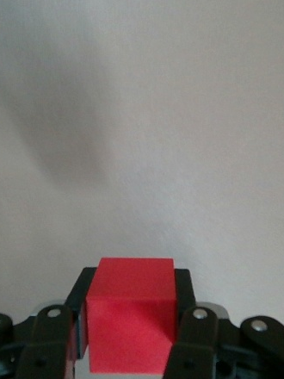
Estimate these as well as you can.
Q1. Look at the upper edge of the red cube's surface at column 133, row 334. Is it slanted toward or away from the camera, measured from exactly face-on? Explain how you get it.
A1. Normal (right, down, forward): (-0.04, 0.21, -0.98)
Result: toward the camera

